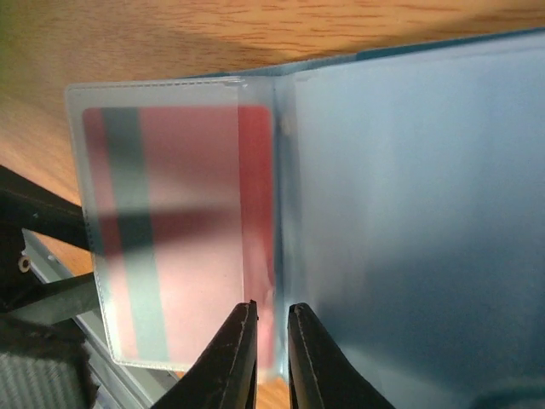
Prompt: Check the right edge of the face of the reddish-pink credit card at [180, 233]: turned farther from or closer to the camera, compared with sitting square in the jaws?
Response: closer

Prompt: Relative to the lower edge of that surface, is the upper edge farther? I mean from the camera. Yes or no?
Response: no

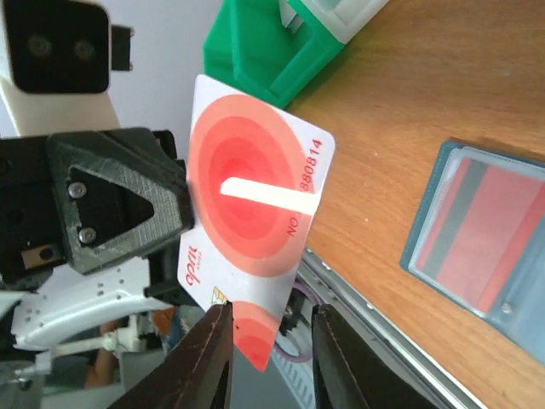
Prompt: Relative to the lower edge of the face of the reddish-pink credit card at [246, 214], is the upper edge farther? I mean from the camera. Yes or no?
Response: no

